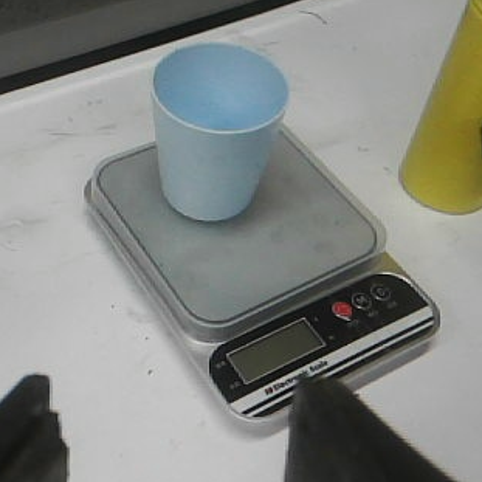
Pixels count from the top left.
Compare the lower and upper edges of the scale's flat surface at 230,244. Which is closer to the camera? the lower edge
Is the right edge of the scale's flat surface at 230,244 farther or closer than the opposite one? farther
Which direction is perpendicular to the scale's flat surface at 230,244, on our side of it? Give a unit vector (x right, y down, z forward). (0.13, -0.65, -0.75)
